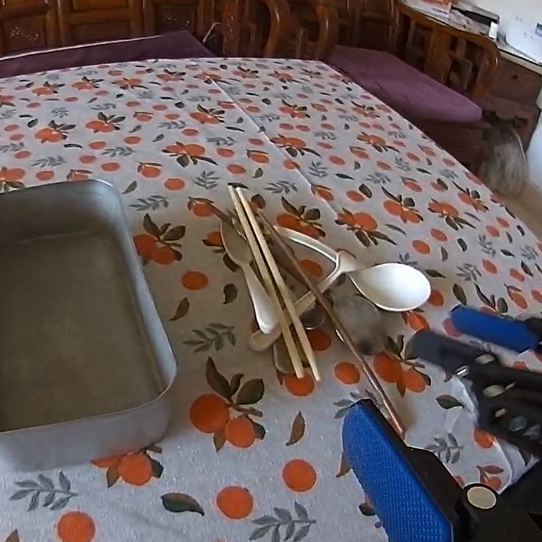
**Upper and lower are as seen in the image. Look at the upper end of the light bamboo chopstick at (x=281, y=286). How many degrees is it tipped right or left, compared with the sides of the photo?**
left by 23 degrees

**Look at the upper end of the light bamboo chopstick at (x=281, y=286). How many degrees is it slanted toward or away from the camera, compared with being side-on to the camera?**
away by 33 degrees

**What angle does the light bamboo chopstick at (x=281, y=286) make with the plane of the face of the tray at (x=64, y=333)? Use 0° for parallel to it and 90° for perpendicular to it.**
5 degrees

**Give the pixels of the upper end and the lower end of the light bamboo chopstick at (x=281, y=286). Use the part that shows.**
(x=240, y=194) and (x=319, y=380)

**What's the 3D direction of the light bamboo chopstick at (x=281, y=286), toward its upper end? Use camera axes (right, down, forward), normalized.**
(-0.33, -0.76, 0.56)

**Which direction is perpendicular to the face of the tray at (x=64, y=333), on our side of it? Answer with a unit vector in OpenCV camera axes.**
(0.20, -0.70, -0.68)

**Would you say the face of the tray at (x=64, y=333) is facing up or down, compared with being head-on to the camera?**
up

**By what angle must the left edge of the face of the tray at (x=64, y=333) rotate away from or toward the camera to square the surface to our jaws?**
turn it away from the camera by 1 degree

